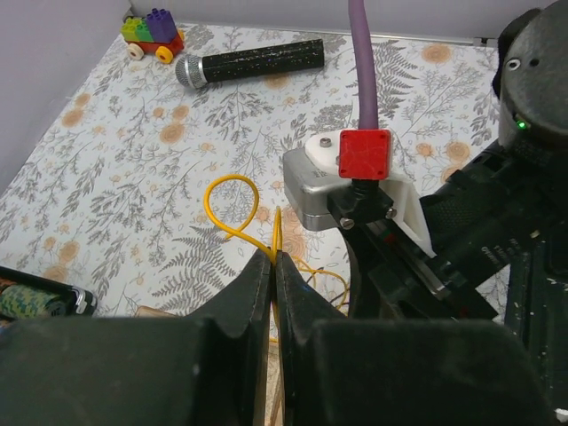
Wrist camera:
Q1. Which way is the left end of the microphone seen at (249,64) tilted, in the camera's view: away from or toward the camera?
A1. Away

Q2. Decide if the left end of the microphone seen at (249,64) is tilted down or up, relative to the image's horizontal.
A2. Down

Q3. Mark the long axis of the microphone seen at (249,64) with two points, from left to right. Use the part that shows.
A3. (176,76) and (323,52)

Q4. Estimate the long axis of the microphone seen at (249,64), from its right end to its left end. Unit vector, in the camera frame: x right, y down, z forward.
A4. (-0.99, 0.11, 0.10)

